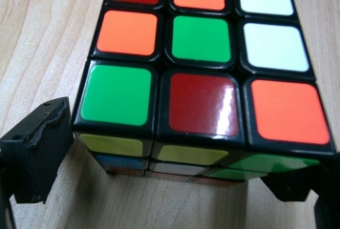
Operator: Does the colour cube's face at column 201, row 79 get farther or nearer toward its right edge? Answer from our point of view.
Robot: farther
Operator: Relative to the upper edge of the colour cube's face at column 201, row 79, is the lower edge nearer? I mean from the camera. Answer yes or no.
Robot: yes
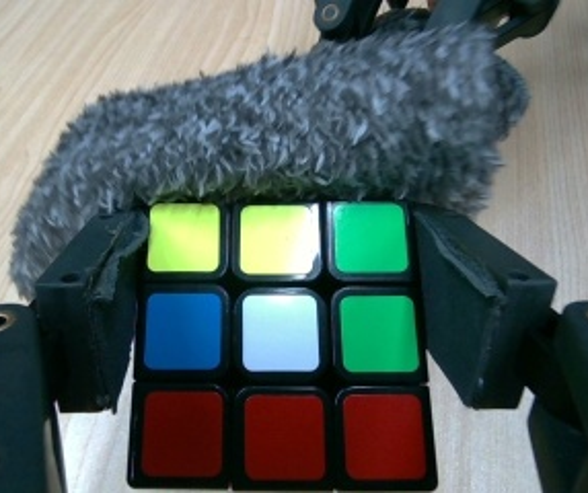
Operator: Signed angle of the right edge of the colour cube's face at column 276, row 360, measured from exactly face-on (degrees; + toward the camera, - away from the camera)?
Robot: -2
